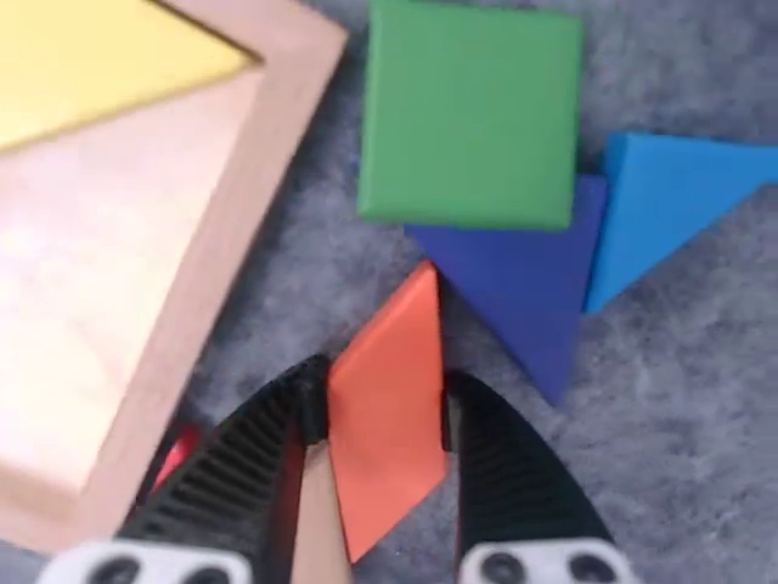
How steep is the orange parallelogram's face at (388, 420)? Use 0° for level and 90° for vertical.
4 deg
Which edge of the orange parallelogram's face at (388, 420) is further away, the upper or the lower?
the lower edge
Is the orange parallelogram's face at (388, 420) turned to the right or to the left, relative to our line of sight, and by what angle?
3 deg to the right
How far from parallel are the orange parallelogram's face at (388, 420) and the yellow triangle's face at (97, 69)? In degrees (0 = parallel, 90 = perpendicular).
2 deg
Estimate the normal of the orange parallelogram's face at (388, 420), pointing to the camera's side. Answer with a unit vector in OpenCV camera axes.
x=0.04, y=0.39, z=-0.92
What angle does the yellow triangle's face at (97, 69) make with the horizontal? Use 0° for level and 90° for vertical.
2 deg
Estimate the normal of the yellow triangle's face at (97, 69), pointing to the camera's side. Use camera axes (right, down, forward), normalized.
x=0.07, y=0.36, z=-0.93
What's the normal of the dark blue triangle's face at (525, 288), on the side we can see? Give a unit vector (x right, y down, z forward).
x=0.06, y=0.32, z=-0.94
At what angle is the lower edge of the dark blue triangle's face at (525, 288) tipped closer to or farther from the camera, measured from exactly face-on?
19 deg farther from the camera
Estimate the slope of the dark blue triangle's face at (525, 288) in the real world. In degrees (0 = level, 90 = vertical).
1 deg
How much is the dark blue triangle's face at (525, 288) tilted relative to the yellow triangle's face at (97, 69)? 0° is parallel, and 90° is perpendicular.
2 deg
